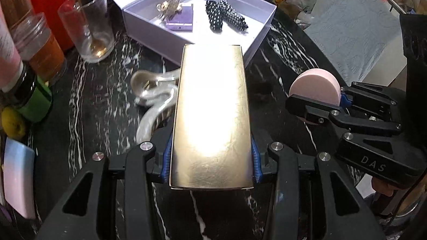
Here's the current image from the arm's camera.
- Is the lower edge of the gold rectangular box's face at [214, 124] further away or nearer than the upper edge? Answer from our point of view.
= Nearer
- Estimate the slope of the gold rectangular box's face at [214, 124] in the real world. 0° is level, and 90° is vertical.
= 7 deg
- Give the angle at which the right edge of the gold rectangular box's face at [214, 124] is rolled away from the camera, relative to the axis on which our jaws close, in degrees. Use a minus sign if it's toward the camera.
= 1
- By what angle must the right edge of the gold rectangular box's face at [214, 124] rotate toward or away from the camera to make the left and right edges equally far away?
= Turn it 4 deg toward the camera
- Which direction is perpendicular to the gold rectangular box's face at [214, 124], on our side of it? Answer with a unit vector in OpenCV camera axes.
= [0.05, -0.31, -0.95]
